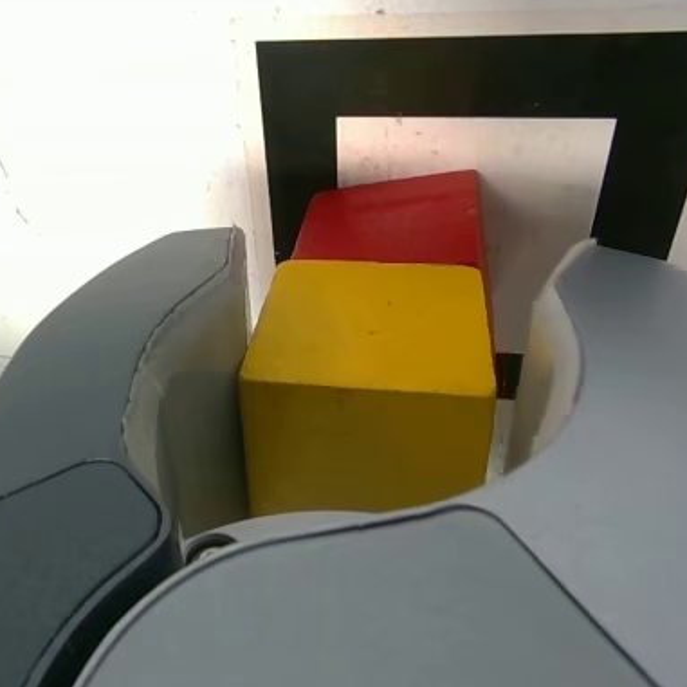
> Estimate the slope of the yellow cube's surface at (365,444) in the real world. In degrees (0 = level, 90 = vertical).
10 degrees
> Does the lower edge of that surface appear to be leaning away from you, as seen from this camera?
Yes
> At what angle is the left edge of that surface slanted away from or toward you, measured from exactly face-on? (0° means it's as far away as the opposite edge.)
7 degrees away
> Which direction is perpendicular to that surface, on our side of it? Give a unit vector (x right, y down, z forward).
x=-0.11, y=0.51, z=-0.85
